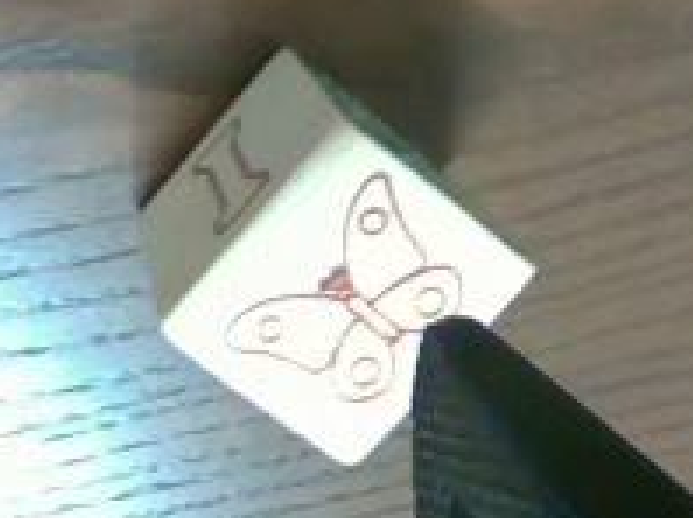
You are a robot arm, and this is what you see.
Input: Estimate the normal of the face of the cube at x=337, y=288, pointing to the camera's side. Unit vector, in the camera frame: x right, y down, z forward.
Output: x=0.26, y=0.42, z=-0.87
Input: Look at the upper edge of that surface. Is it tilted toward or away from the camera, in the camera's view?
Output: toward the camera
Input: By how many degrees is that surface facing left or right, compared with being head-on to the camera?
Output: right by 17°
